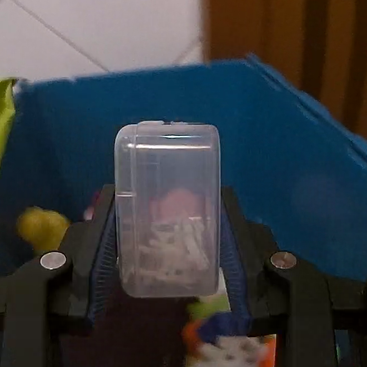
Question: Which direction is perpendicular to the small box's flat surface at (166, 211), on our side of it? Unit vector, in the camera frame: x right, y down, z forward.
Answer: (0.06, 0.19, -0.98)

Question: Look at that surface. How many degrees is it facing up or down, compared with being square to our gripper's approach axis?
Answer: Up by 17°

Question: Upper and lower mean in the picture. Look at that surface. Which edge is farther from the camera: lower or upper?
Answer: Lower

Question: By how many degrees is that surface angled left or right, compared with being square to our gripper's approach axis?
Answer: Right by 1°

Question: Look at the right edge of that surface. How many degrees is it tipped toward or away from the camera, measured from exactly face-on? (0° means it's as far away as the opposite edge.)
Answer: Away by 1°

